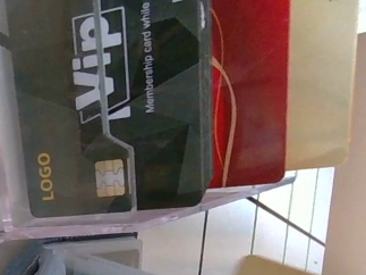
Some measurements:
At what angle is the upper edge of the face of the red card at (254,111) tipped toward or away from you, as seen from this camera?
Away by 2 deg.
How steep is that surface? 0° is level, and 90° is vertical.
56 deg.
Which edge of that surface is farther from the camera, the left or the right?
Right.
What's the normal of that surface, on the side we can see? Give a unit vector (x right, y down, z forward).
(0.19, 0.01, -0.98)
